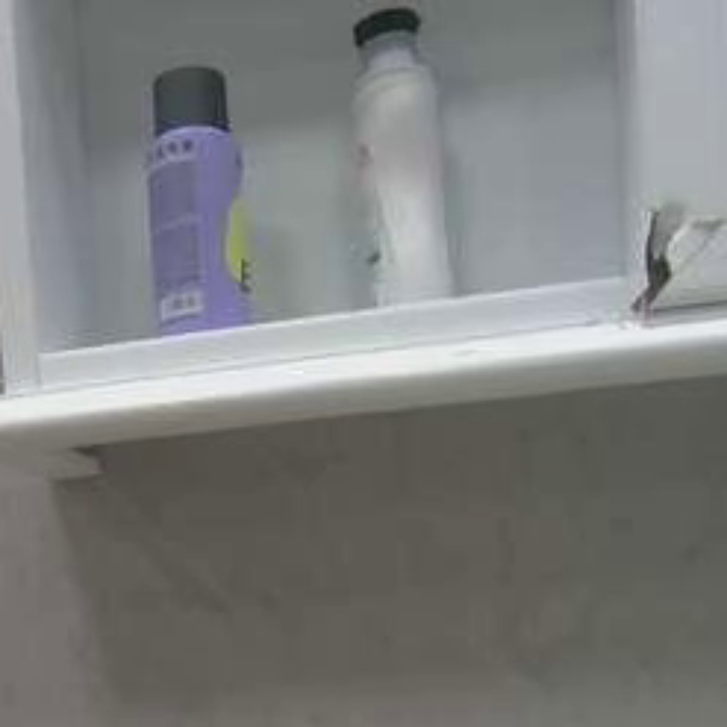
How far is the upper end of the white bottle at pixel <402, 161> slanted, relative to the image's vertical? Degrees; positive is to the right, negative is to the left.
-6
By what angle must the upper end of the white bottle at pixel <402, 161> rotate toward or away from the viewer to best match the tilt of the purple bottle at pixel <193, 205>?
turn it away from the viewer by 2 degrees
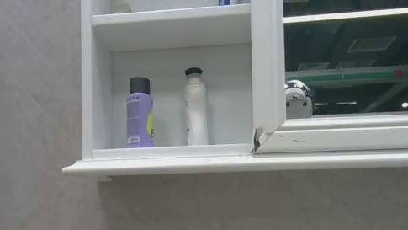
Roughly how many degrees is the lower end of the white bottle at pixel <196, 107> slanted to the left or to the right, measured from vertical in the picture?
right by 2 degrees
